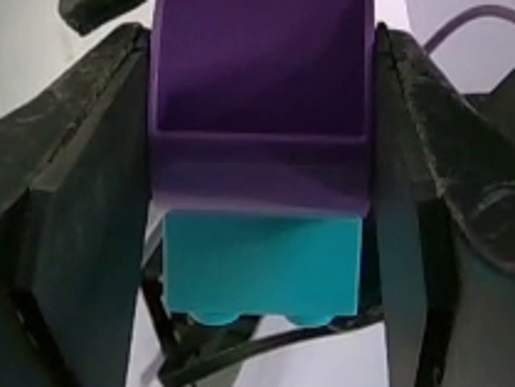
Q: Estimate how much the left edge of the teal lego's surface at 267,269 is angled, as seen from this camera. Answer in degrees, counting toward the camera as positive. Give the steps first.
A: Normal (right, down, forward): (0.00, 0.60, -0.80)
Result: 1
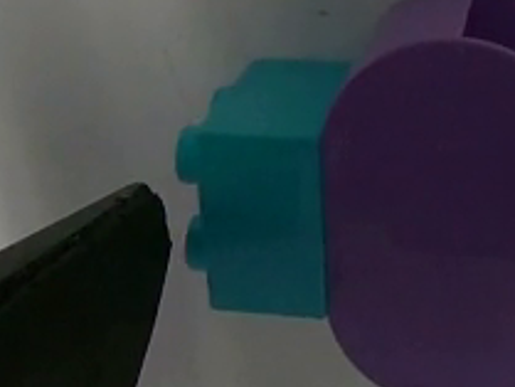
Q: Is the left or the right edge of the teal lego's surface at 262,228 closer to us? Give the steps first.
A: Normal (right, down, forward): (-0.33, 0.43, -0.84)
Result: the right edge
